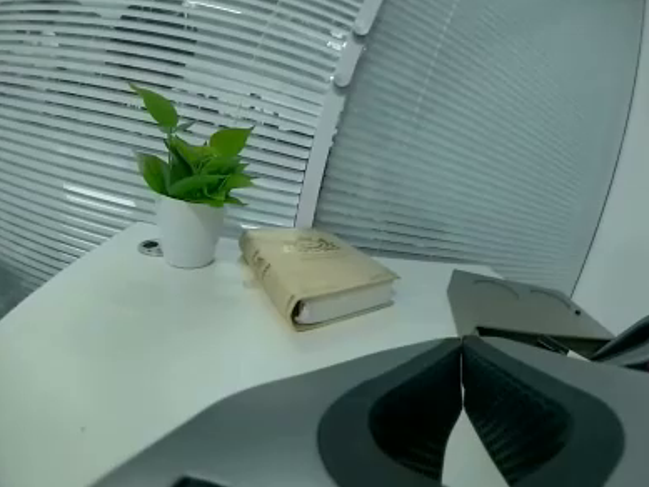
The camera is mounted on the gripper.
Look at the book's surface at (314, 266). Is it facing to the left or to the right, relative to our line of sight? Right
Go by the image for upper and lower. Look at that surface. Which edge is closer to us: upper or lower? Lower
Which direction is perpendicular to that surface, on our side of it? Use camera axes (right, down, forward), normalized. (0.14, -0.93, -0.33)
